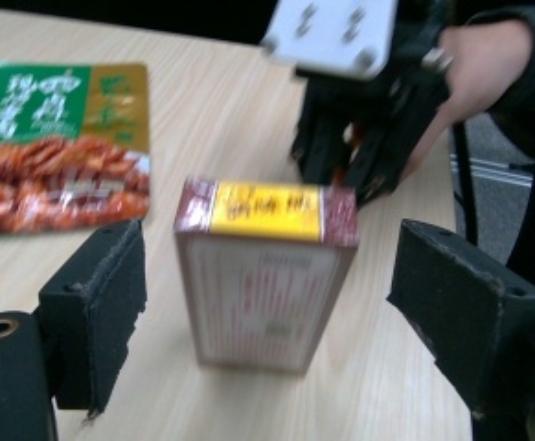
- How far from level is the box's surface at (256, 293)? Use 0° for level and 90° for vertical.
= 85 deg
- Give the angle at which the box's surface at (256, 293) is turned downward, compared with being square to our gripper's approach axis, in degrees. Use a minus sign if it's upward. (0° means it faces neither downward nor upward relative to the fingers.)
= 25
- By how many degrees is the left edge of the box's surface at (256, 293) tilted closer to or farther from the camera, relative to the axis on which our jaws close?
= 6 deg farther
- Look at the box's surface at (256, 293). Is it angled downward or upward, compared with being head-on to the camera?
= Down
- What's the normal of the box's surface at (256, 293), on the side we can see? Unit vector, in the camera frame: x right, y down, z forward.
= x=-0.06, y=0.69, z=-0.72
